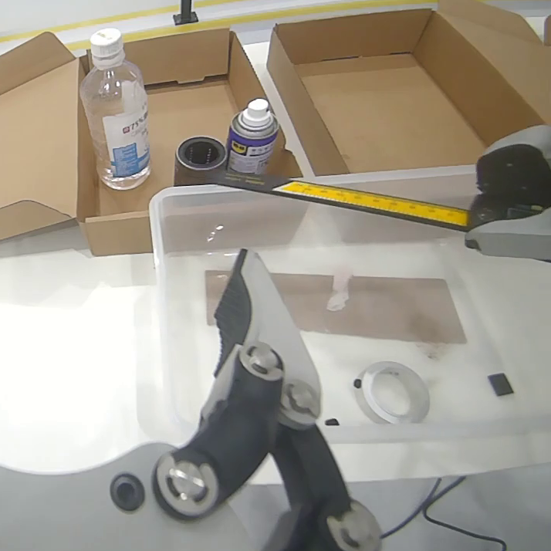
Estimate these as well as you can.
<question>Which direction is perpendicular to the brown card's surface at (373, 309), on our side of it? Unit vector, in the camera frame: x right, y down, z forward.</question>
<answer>[0.24, -0.48, -0.84]</answer>
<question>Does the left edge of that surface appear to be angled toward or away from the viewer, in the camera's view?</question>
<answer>toward</answer>
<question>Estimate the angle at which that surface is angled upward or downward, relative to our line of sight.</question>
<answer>28 deg up</answer>
